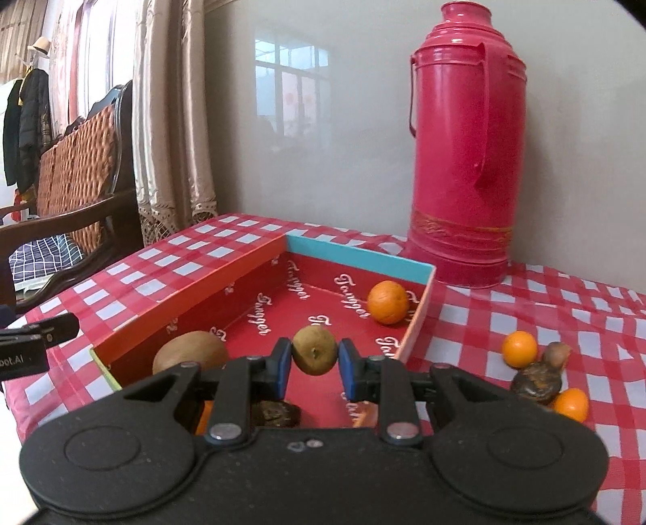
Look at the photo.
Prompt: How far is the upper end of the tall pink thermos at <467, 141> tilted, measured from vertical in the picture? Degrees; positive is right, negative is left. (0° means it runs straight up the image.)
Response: 1

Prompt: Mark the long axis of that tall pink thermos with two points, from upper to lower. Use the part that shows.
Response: <458, 0> and <452, 285>

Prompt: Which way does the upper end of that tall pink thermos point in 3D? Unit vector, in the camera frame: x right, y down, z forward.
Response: x=-0.05, y=-0.89, z=-0.44

